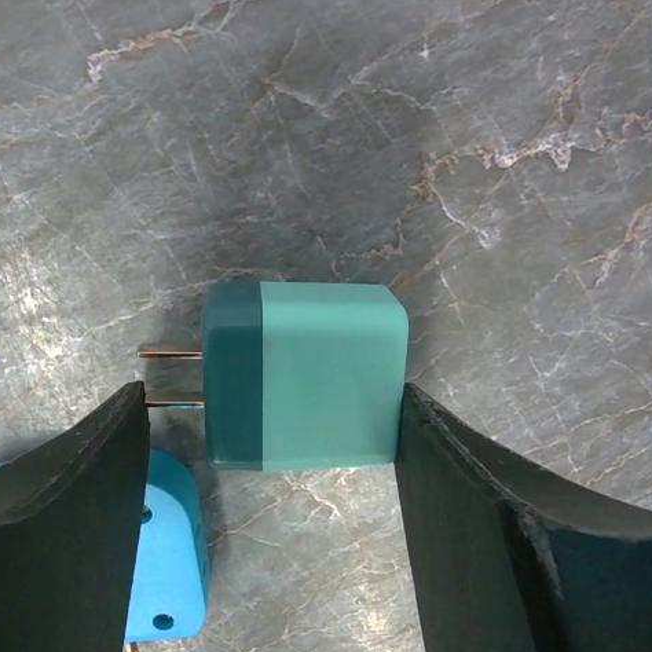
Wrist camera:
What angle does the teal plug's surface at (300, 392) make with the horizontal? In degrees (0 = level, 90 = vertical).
4°
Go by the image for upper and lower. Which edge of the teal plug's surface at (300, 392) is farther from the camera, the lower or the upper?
Lower
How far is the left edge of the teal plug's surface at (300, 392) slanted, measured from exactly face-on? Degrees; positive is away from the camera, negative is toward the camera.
-5
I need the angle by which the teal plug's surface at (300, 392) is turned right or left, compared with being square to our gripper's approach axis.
3° right
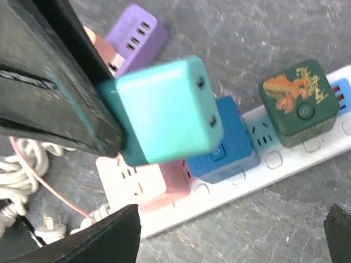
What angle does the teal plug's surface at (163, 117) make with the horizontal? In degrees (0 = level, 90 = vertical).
30°
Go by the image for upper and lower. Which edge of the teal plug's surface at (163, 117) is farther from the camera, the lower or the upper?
Lower
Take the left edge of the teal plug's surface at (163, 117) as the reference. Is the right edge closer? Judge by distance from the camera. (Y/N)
Y
